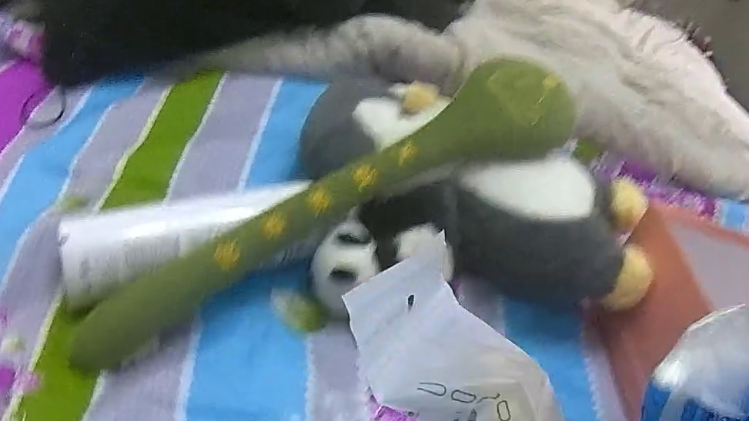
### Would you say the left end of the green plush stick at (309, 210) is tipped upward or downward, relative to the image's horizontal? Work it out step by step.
Ends: left (71, 363); right (564, 82)
Result: downward

